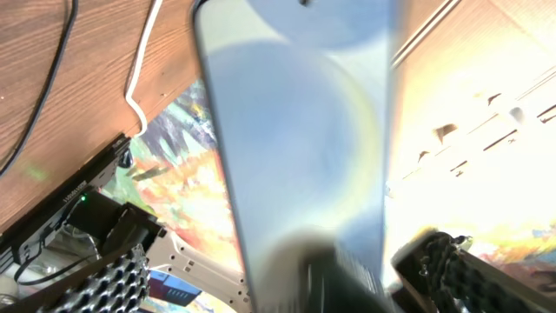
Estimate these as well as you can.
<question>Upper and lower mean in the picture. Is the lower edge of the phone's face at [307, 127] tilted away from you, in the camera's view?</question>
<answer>yep</answer>
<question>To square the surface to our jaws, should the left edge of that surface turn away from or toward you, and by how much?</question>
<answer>turn it 12° away from me</answer>
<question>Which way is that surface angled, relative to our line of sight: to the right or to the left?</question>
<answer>right</answer>
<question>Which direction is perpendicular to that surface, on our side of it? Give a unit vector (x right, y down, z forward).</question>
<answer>(0.21, 0.41, -0.89)</answer>
